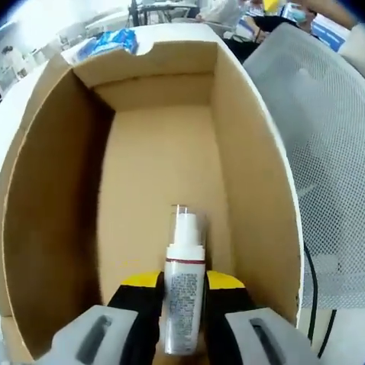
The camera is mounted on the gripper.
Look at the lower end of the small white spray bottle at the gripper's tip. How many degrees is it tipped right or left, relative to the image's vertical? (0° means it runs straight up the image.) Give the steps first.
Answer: Ends: lower (180, 355); upper (189, 206)
Result: Left by 4 deg.
